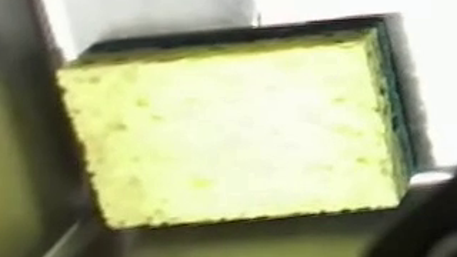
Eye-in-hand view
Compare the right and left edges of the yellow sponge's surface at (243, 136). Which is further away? Left
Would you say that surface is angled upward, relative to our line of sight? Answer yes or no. No
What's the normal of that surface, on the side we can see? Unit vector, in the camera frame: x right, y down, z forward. [-0.46, 0.49, -0.74]
